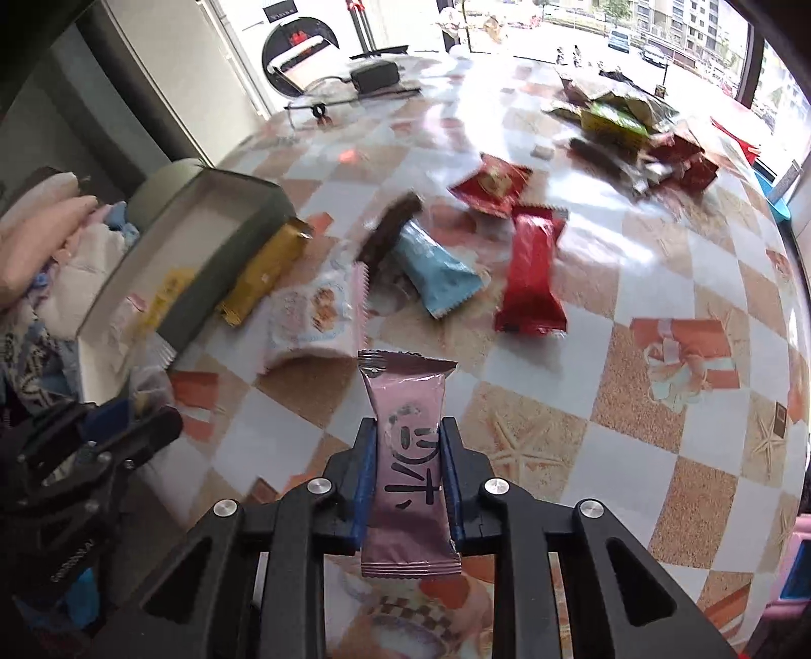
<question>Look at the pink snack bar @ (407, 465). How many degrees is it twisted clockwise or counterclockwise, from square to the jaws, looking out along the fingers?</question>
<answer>clockwise by 1°</answer>
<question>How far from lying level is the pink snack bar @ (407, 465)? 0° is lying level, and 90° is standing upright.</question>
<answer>1°</answer>
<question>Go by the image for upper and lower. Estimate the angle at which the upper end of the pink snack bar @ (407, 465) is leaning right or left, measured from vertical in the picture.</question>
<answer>right by 1°</answer>
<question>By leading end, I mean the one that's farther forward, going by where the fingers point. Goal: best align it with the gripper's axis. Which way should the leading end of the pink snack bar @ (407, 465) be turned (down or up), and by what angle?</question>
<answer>turn it down by 54°</answer>
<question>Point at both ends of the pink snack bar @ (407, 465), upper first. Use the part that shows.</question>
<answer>(408, 350) and (406, 578)</answer>
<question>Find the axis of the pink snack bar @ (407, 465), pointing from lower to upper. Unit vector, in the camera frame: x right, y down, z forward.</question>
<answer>x=0.01, y=-0.91, z=0.41</answer>
